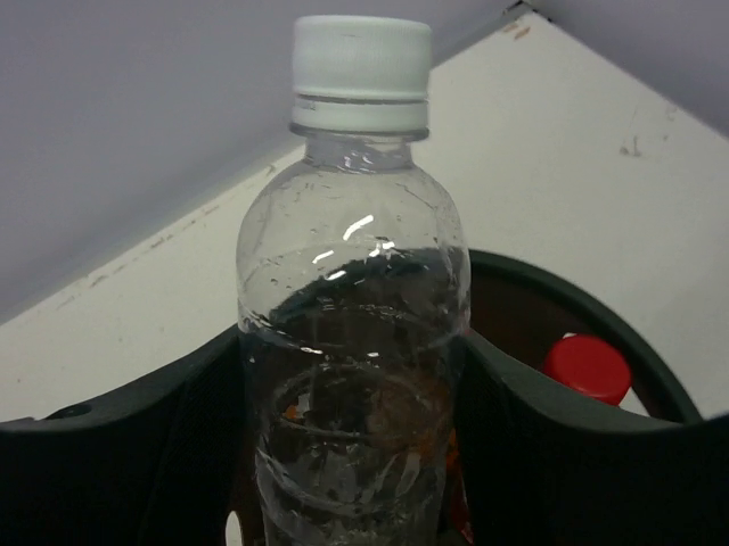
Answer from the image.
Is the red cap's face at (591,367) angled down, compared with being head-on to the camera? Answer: no
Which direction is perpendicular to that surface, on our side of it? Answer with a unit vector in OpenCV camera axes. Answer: [-0.05, -0.55, -0.84]
